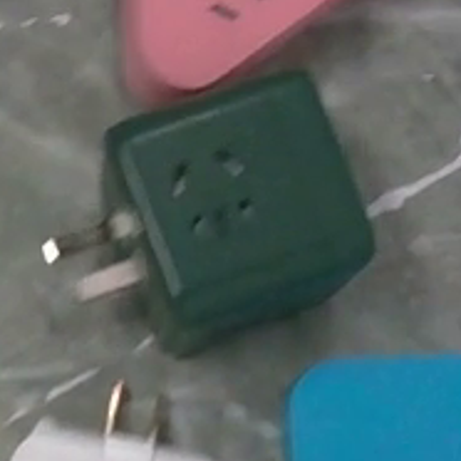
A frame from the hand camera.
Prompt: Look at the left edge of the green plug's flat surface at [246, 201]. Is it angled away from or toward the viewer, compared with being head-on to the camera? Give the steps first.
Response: Normal (right, down, forward): [0.17, -0.28, -0.94]
Result: Toward the viewer.

